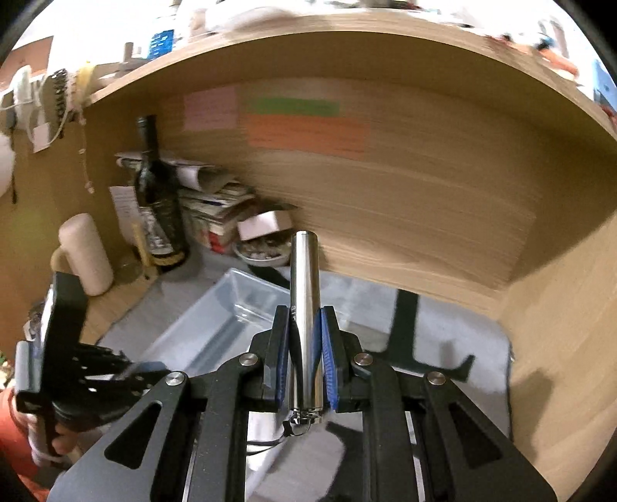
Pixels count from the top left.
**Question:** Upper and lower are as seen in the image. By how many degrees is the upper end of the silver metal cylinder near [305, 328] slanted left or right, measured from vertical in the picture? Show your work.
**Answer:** Ends: upper [302, 231]; lower [309, 423]
Result: left by 2°

